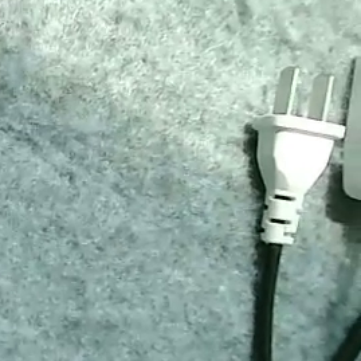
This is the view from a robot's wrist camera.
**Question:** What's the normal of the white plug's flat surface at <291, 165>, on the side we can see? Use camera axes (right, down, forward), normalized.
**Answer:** (0.33, -0.18, -0.93)

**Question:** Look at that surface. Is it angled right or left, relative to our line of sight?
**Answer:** Right

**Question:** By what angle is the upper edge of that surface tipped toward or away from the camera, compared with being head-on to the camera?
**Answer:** Away from the camera by 13°

